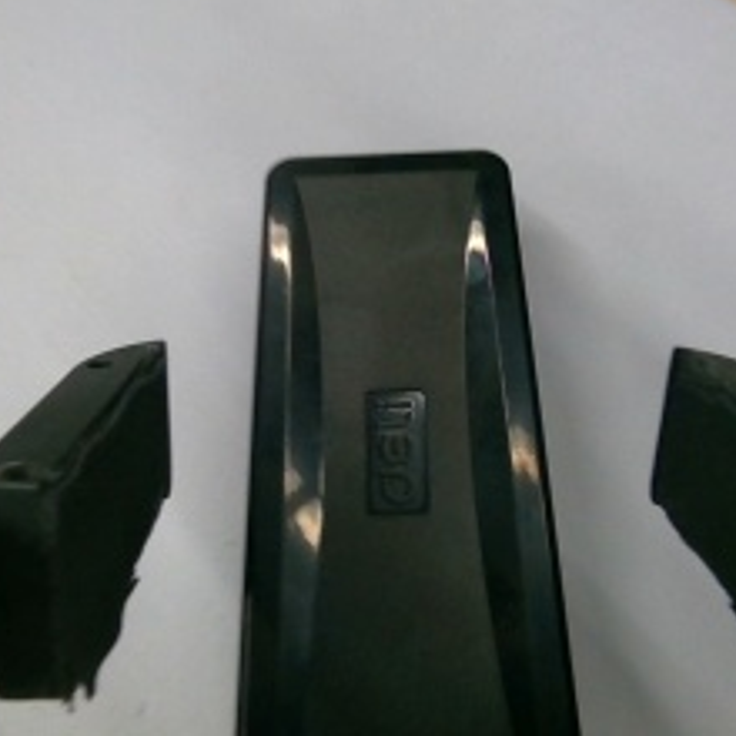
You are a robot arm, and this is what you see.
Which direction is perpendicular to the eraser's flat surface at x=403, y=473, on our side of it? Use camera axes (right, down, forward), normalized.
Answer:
(-0.04, -0.38, -0.92)
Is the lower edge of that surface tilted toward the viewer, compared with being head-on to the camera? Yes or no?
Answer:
Yes
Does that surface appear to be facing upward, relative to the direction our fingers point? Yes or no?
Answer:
Yes
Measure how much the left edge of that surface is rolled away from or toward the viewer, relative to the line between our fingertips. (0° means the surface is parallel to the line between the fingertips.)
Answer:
Away by 5 deg
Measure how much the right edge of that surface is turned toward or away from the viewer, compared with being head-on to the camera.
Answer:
0 deg
